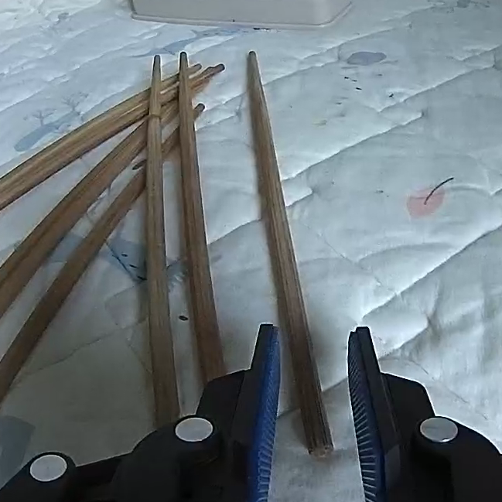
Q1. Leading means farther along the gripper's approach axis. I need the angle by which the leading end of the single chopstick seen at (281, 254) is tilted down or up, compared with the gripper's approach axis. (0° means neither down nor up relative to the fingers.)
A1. 31° up.

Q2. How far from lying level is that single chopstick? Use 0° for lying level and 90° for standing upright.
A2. 0°.

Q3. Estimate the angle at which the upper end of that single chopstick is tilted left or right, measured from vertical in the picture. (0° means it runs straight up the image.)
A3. 10° left.

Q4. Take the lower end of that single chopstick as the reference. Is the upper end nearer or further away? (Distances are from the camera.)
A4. Further away.

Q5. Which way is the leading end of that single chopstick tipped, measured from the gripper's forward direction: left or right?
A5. Left.

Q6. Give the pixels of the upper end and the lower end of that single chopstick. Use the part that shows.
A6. (248, 53) and (319, 454)

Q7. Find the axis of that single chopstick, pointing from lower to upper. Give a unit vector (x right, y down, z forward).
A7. x=-0.09, y=-0.75, z=0.66

